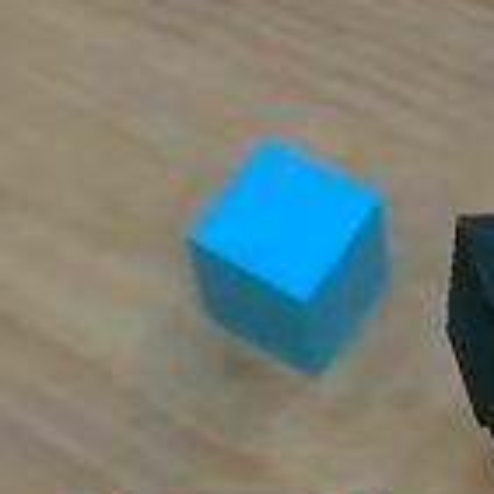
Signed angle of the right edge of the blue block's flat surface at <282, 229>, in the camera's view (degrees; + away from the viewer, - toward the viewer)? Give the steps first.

Normal (right, down, forward): x=-0.12, y=-0.53, z=-0.84
Result: -7

